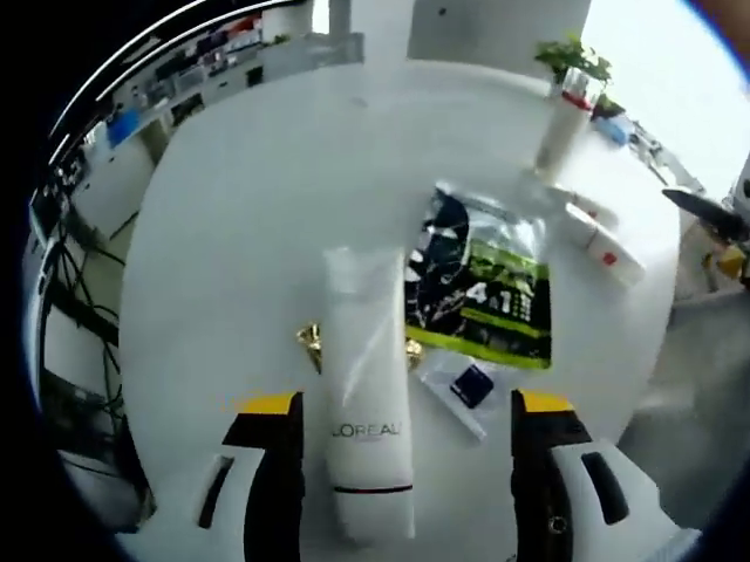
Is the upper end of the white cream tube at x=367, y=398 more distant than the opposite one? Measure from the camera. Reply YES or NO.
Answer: YES
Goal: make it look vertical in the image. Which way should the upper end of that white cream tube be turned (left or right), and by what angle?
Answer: turn it right by 4 degrees
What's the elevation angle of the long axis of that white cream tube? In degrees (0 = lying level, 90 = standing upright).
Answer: 5 degrees
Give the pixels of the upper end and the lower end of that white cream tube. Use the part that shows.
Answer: x=363, y=248 and x=381, y=542
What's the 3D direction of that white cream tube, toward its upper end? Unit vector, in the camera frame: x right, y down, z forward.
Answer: x=-0.03, y=-0.81, z=0.59
